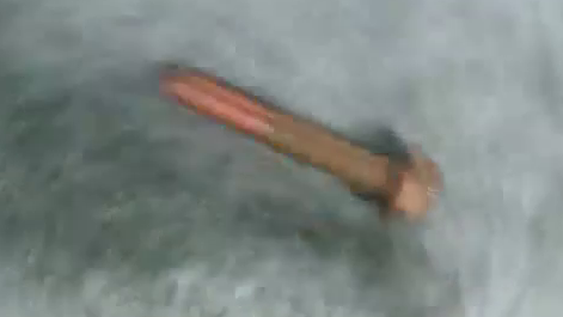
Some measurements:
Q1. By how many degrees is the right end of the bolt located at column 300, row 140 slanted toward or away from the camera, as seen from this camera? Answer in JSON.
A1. {"direction": "away", "degrees": 1}

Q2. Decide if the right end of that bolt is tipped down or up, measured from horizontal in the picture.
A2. down

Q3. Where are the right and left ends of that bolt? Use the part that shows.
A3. column 434, row 203 and column 164, row 75

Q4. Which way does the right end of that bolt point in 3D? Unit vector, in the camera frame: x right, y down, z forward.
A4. x=0.91, y=0.42, z=0.01

